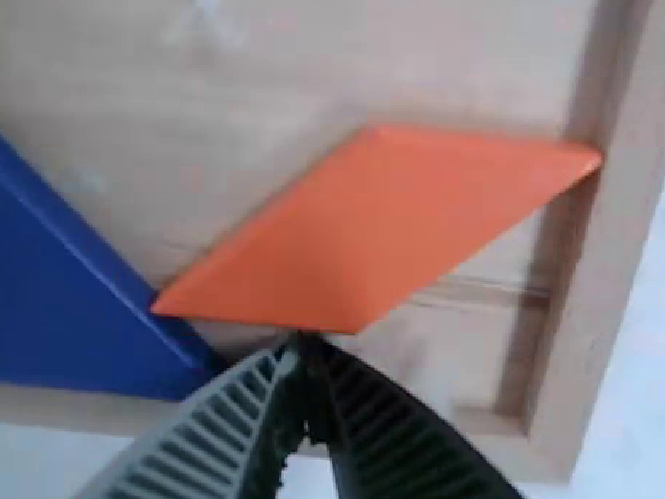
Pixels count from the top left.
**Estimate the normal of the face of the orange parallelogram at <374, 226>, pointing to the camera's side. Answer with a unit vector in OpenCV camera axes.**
[-0.04, 0.41, -0.91]

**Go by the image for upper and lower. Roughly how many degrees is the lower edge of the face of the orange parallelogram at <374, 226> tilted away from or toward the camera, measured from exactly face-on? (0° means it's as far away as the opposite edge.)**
22 degrees away.

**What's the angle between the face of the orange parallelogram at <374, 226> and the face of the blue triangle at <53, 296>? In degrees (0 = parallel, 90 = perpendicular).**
3 degrees.

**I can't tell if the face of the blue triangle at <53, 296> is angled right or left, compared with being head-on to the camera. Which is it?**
Left.

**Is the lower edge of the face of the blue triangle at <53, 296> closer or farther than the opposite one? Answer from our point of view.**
Farther.

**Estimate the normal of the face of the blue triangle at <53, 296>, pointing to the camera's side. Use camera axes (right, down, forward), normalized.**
[-0.07, 0.38, -0.92]

